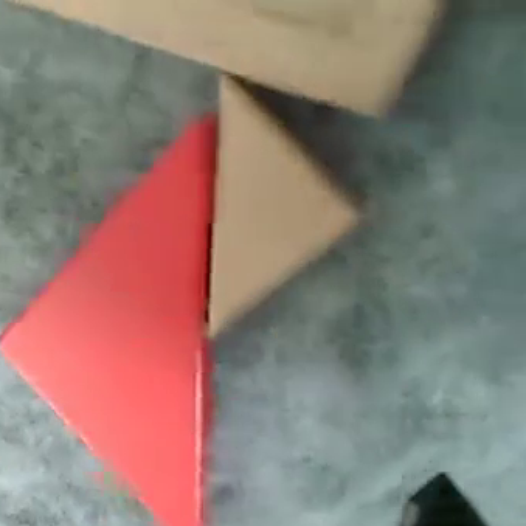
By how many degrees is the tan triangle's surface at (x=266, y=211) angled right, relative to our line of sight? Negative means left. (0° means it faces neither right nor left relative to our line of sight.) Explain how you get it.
Normal (right, down, forward): (-0.15, 0.21, -0.97)
Result: -8
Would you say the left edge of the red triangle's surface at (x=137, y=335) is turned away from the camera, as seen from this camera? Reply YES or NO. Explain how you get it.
Normal (right, down, forward): (-0.14, 0.20, -0.97)
Result: YES
